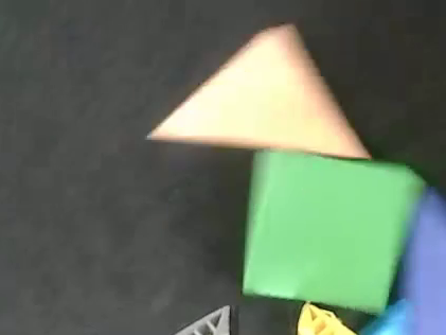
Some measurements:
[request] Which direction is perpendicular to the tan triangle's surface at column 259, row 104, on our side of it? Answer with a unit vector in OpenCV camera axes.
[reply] (-0.19, 0.15, -0.97)
